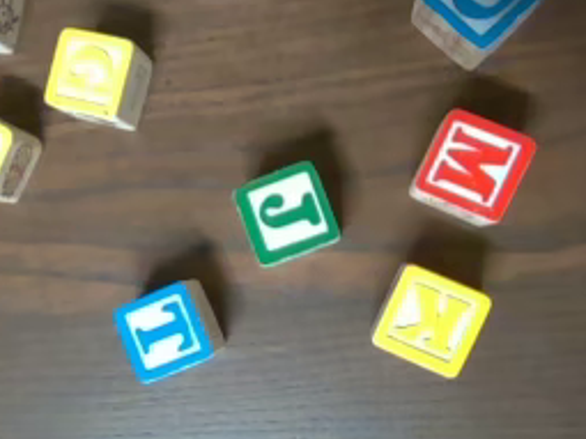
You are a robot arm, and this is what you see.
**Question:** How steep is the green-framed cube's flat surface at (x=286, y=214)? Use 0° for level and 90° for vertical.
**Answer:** 0 deg

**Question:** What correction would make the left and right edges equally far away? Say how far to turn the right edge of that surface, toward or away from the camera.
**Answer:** Turn it 5 deg away from the camera

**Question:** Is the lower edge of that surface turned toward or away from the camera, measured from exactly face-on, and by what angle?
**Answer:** 3 deg toward

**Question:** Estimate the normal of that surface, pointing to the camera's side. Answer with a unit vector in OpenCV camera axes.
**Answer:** [-0.08, -0.05, -1.00]

